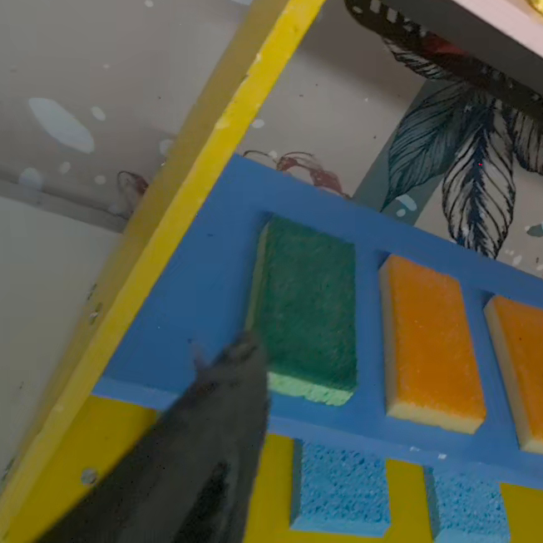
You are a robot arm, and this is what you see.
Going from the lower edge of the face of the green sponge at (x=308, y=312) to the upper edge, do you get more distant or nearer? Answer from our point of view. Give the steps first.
Normal (right, down, forward): x=0.42, y=-0.60, z=-0.68
Result: More distant.
